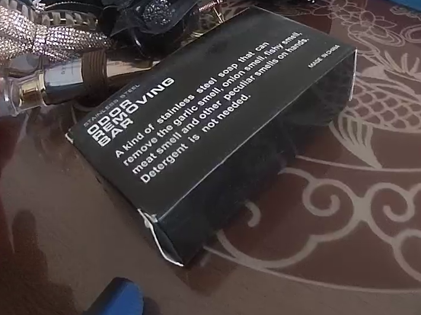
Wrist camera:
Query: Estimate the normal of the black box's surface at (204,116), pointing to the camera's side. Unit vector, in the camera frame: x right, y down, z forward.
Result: [-0.17, -0.60, -0.78]
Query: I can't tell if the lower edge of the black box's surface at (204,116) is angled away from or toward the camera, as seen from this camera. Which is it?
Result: Toward.
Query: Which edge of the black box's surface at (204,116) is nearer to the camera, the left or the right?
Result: Right.
